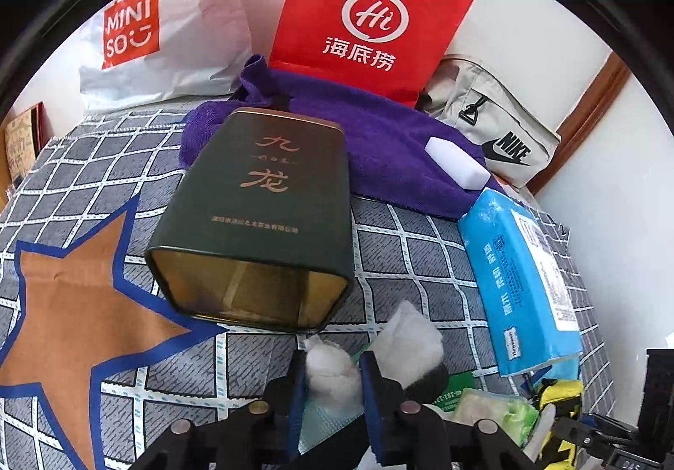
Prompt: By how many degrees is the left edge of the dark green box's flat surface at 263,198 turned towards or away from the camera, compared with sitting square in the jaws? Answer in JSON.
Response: {"direction": "towards", "degrees": 16}

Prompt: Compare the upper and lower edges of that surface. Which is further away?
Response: The upper edge

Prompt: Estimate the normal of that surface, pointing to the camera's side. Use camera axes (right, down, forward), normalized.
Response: (0.30, -0.62, -0.73)

